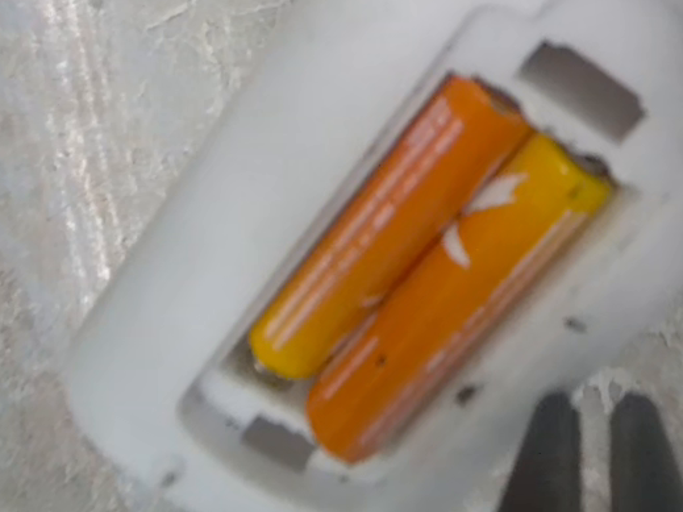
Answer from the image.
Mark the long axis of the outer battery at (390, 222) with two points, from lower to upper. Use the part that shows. (266, 373) and (499, 90)
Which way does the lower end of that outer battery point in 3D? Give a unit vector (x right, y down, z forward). (-0.47, 0.55, 0.69)
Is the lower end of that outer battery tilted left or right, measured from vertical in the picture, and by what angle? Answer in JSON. {"direction": "left", "degrees": 39}
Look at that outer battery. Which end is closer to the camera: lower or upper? Upper
